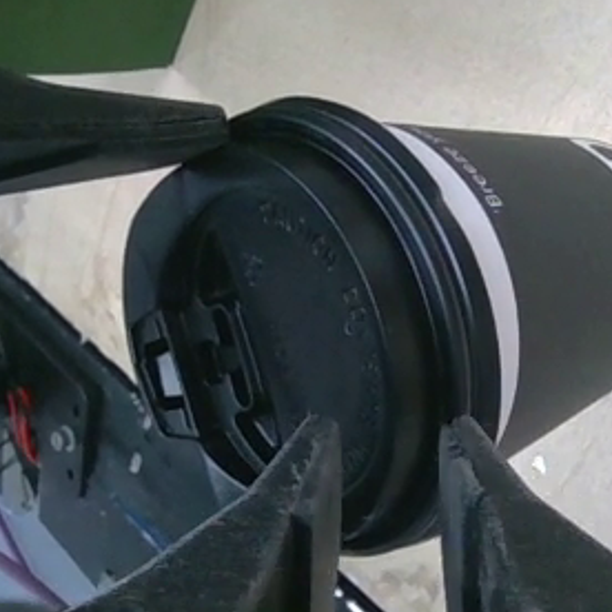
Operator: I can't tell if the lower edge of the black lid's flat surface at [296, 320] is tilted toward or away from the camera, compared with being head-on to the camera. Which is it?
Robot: away from the camera
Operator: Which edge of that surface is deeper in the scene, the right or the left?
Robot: the left edge
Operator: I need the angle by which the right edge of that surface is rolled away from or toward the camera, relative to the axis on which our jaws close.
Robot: toward the camera by 43°
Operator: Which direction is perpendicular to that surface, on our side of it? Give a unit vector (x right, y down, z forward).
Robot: x=-0.74, y=0.22, z=-0.63
